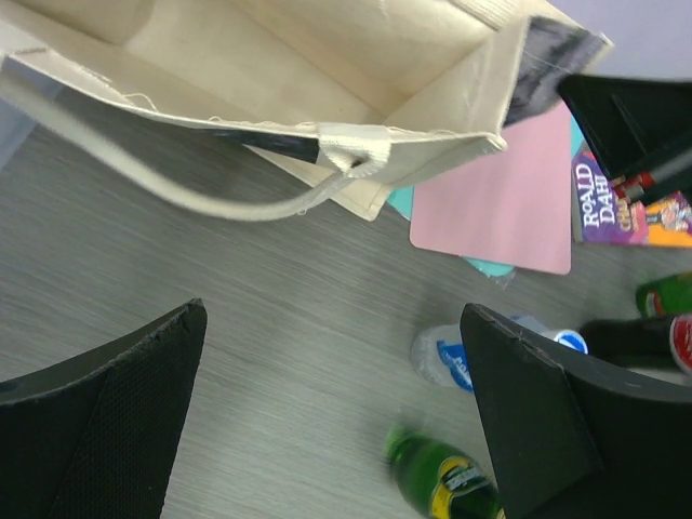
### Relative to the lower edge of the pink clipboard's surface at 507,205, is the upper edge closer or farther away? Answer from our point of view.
Farther away.

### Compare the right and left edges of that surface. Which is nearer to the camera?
The left edge.

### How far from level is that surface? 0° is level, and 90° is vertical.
2°.

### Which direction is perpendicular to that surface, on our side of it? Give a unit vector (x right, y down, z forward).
x=0.20, y=-0.22, z=-0.96

